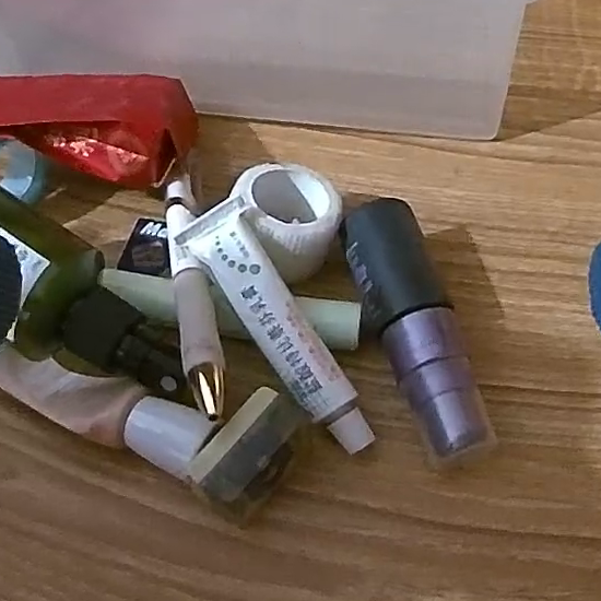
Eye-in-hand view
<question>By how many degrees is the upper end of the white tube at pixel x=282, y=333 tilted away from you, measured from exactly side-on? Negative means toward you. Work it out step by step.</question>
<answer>Ends: upper x=203, y=213; lower x=365, y=448
Axis, lower to upper (right, down, forward): [-0.55, -0.80, 0.23]
Result: 12</answer>
